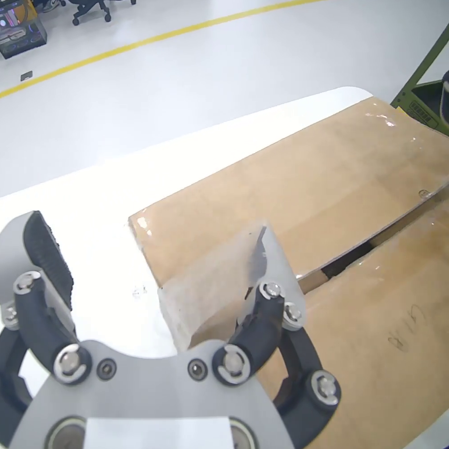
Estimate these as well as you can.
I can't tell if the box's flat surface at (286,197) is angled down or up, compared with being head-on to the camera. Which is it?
up

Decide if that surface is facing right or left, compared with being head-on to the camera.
right

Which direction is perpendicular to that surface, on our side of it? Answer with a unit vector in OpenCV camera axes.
(0.08, -0.45, -0.89)

